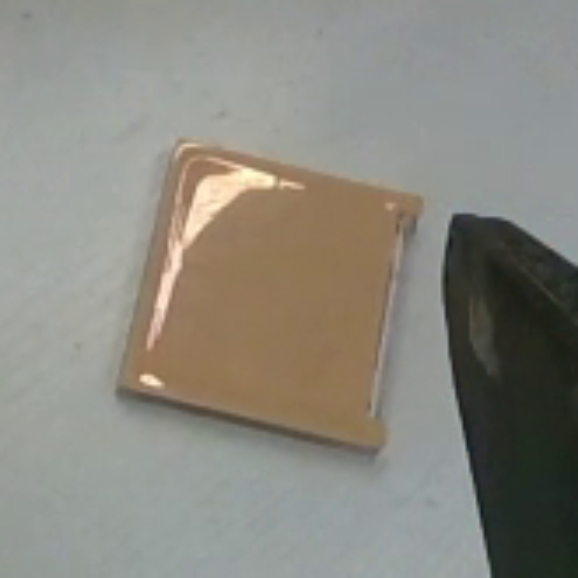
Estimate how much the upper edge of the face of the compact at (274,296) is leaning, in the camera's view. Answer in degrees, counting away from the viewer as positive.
15

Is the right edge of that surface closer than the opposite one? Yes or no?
No.

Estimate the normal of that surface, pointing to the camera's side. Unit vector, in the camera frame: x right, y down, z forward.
x=0.18, y=-0.26, z=-0.95

